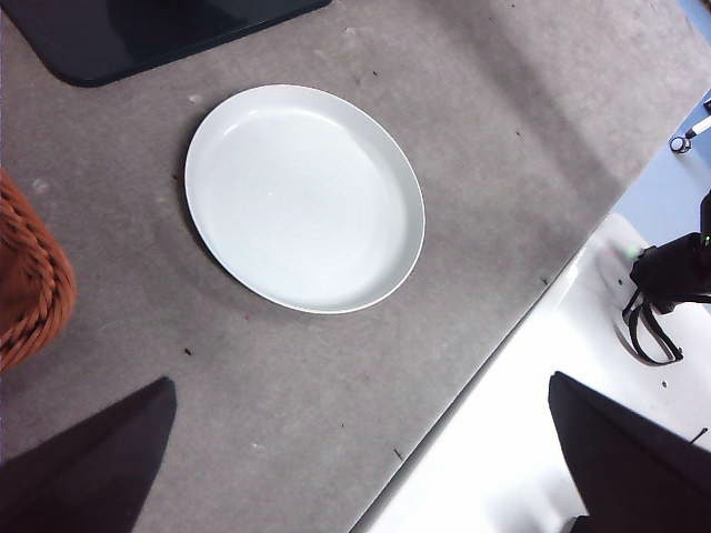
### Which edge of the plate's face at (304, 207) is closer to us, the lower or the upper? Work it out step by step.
Normal (right, down, forward): x=0.41, y=-0.32, z=-0.85
Result: Lower

